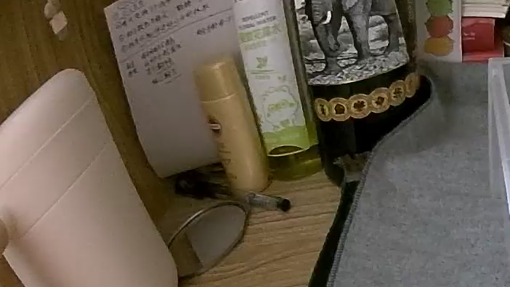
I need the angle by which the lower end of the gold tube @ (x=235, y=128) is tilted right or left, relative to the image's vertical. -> 14 degrees right
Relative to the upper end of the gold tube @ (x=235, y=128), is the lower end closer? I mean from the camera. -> no
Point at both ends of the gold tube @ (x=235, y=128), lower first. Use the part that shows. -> (x=254, y=197) and (x=220, y=58)
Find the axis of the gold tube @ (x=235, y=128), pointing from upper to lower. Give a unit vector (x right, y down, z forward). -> [0.29, 0.89, 0.36]
